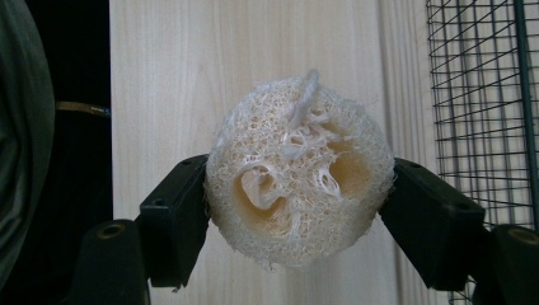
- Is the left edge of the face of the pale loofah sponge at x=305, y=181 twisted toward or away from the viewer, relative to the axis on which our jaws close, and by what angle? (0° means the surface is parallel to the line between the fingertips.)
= 2° toward.
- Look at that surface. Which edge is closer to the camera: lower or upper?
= Upper.
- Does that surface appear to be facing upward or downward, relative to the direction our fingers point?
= Up.
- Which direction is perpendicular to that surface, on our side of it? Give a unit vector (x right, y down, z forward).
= [0.04, 0.15, -0.99]
